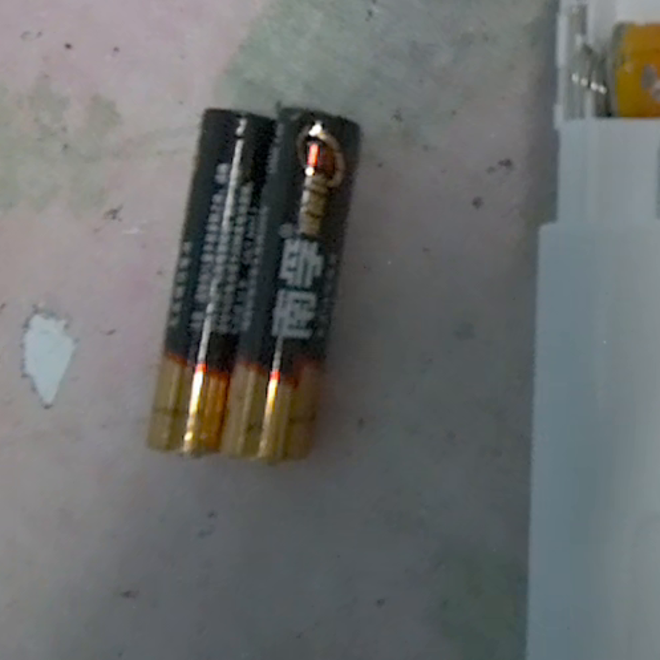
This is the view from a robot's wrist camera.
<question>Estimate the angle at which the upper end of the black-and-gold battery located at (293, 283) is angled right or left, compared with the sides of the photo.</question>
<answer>12° right.</answer>
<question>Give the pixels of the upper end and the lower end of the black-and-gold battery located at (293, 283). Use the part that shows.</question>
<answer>(328, 114) and (257, 460)</answer>
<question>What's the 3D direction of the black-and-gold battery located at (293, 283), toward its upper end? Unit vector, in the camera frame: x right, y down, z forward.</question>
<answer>x=0.16, y=-0.99, z=-0.03</answer>
